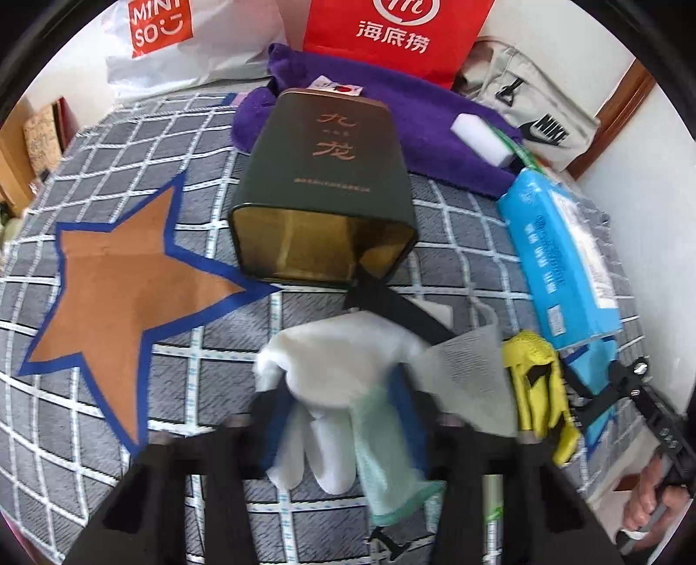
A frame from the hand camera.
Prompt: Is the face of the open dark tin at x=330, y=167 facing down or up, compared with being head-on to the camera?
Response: up

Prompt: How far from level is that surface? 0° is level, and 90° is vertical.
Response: 1 degree

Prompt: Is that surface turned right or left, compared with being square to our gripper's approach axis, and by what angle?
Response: 14 degrees right

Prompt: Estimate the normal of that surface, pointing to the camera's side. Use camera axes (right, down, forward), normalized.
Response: x=0.21, y=-0.44, z=-0.87

